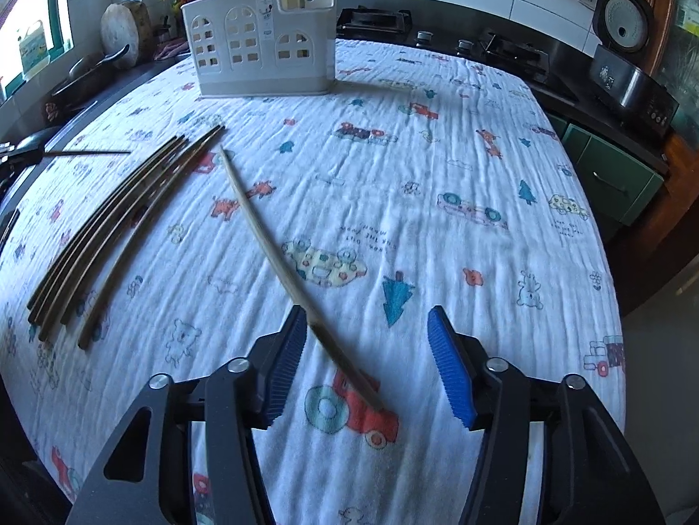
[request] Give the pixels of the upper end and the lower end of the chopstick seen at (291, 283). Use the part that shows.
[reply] (217, 147) and (379, 410)
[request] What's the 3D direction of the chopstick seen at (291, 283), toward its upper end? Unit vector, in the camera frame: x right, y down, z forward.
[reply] x=-0.56, y=-0.71, z=0.43
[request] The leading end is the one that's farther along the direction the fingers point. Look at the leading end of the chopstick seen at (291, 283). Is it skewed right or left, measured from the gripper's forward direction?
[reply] Left.
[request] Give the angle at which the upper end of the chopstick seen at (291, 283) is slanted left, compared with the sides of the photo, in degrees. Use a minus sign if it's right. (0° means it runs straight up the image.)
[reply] 32
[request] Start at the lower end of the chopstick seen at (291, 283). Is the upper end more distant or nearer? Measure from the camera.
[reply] More distant.
